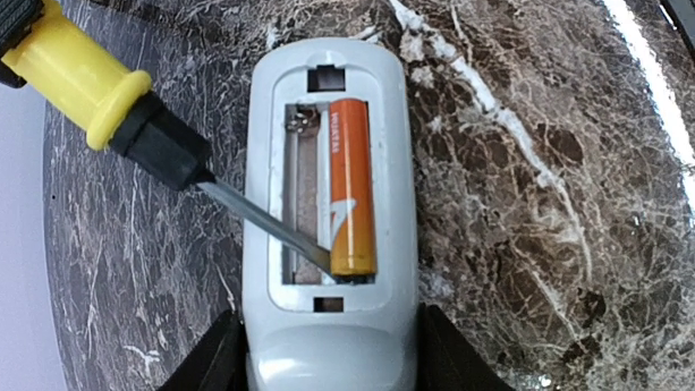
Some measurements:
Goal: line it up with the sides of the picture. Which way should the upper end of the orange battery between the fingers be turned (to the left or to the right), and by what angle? turn it 2 deg right
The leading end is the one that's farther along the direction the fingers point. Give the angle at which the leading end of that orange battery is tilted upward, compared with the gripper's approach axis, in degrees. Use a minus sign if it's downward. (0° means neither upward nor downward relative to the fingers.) 43
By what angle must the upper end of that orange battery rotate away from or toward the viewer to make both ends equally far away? turn it 14 deg toward the viewer
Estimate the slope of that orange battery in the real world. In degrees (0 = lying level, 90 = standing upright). 9 deg
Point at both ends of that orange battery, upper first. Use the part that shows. 348,99 and 353,278
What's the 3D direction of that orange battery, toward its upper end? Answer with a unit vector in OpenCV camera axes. [-0.03, -0.98, 0.21]
